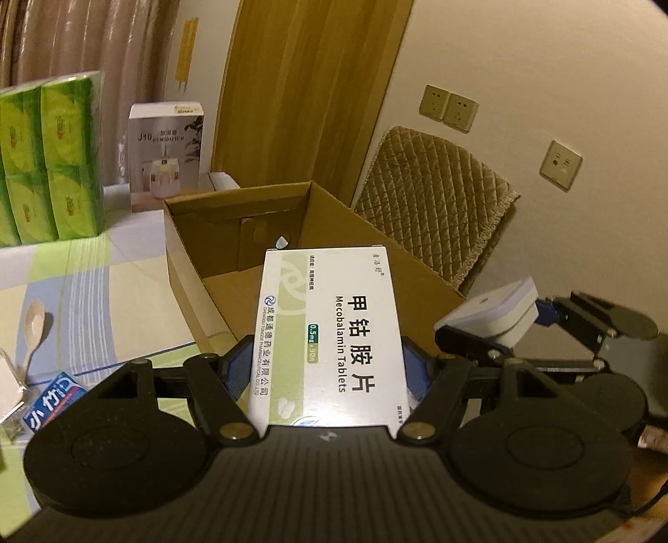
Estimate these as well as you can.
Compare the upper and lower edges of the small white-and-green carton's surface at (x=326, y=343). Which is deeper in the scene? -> The upper edge.
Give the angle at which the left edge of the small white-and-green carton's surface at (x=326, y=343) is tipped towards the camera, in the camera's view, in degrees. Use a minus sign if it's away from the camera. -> -2
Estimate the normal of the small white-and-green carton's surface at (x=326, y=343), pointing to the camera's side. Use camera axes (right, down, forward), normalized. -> (-0.02, -0.66, -0.75)
